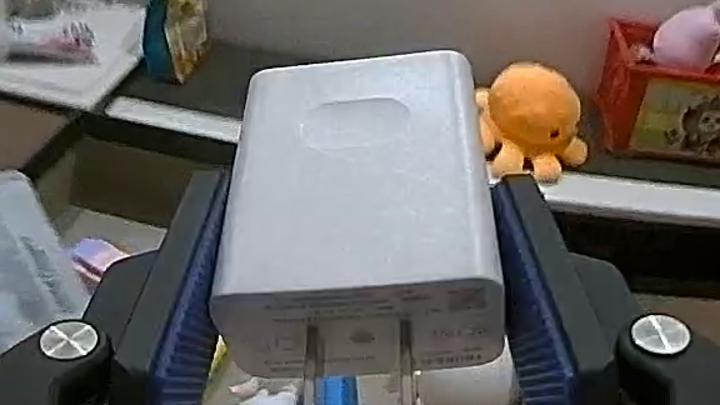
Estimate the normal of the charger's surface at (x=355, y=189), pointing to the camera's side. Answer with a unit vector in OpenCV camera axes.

(-0.13, -0.67, -0.73)

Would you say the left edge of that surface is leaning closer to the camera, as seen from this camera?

No

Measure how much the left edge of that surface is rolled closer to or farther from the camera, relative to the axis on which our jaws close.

8 degrees farther

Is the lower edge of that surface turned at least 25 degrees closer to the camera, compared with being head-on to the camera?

Yes

